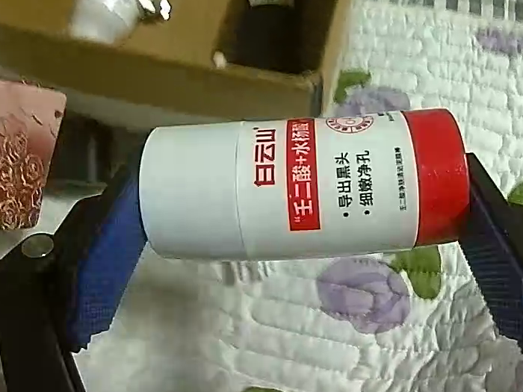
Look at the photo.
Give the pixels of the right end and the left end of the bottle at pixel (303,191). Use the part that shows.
(468,179) and (138,189)

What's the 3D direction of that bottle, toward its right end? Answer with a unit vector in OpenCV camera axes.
[0.99, -0.01, -0.14]

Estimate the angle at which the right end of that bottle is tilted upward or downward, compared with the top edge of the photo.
upward by 2 deg

